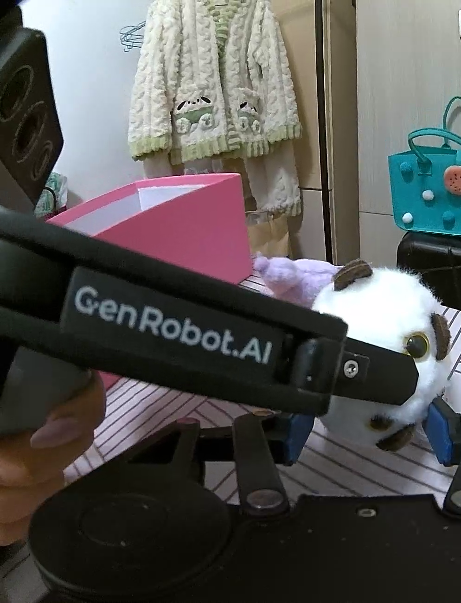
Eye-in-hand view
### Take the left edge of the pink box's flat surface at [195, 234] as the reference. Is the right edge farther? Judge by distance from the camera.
yep

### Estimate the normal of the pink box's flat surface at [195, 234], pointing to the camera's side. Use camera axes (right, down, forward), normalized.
[0.74, 0.18, -0.64]

